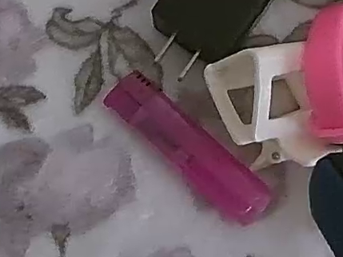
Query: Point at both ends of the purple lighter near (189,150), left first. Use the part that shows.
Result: (119,80) and (258,218)
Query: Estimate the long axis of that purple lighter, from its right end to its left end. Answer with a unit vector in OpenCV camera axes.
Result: (-0.71, -0.71, 0.04)
